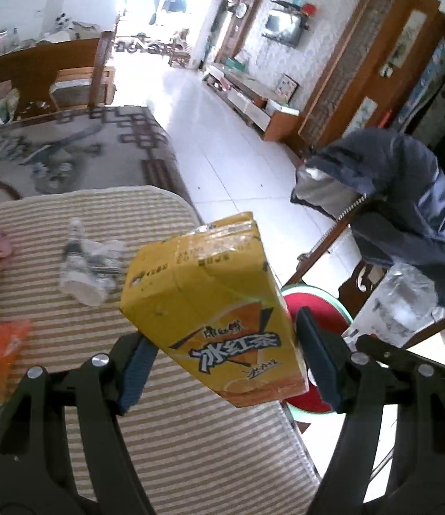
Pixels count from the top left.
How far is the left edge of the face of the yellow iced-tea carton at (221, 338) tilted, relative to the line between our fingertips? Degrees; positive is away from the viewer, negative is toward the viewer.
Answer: -2
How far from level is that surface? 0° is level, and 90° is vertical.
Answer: 72 degrees
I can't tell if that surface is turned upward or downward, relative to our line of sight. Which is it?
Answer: Down
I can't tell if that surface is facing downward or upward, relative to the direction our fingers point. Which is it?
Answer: Down
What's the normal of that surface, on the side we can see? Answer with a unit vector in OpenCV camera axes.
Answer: (0.01, 0.59, -0.81)
